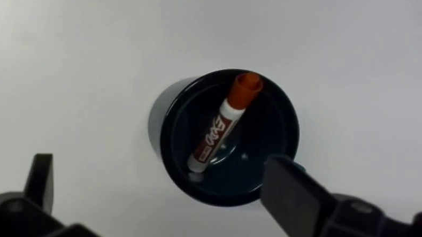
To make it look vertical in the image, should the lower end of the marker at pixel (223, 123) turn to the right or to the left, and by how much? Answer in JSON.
{"turn": "right", "degrees": 33}
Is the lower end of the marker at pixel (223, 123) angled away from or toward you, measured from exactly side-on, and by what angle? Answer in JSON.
{"direction": "away", "degrees": 44}
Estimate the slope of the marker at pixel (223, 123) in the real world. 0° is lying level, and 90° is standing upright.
44°
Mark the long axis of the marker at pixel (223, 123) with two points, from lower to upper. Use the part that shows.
(191, 171) and (256, 73)
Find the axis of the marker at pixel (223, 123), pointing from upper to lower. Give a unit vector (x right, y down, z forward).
x=-0.37, y=0.63, z=0.68
